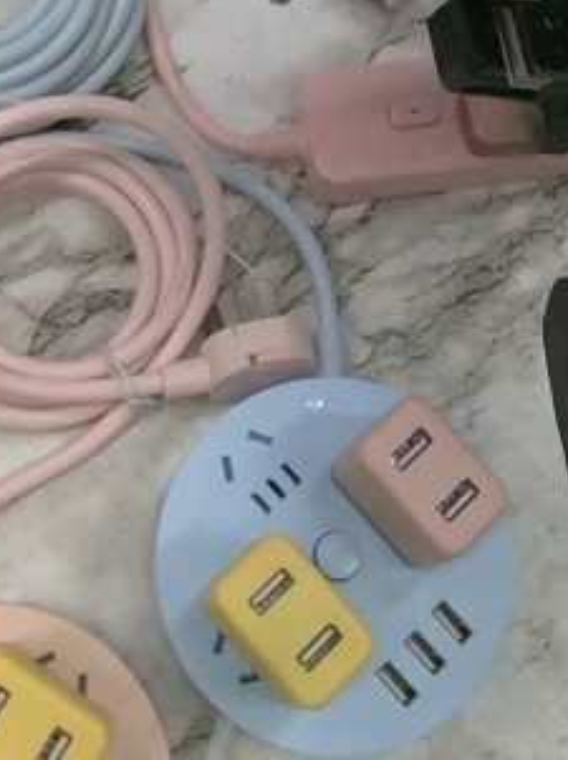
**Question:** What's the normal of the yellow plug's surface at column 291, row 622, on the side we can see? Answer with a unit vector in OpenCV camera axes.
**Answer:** x=0.15, y=-0.23, z=-0.96

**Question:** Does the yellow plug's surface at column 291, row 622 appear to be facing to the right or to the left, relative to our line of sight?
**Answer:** Right.

